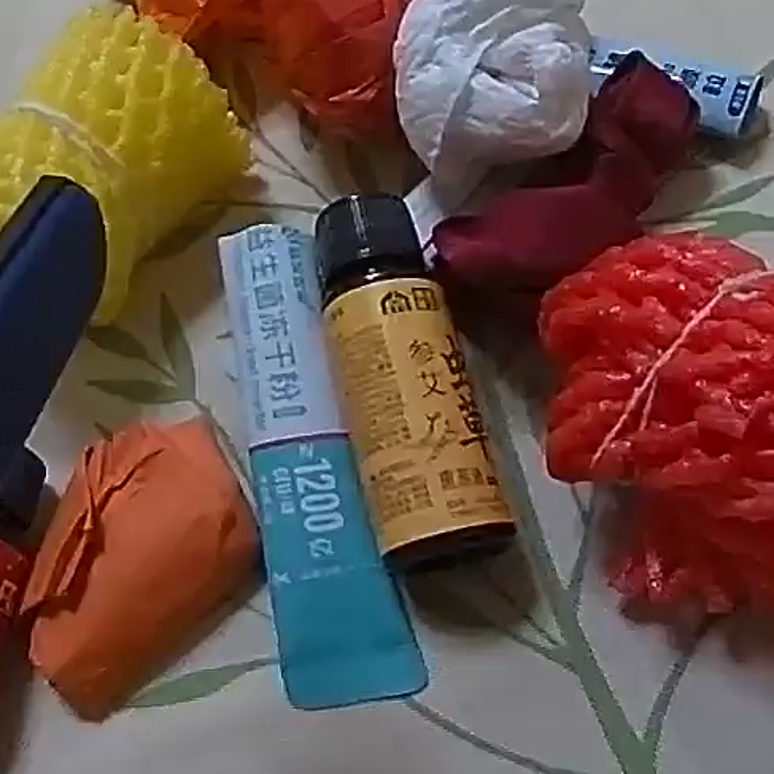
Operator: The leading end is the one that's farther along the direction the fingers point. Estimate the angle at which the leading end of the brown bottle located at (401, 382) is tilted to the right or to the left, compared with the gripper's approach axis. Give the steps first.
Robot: Ends: upper (355, 196); lower (452, 564)
Axis, lower to upper (right, down, forward): (-0.21, -0.90, 0.38)
Fingers: (0.09, -0.68, 0.73)
Result: 17 deg left.
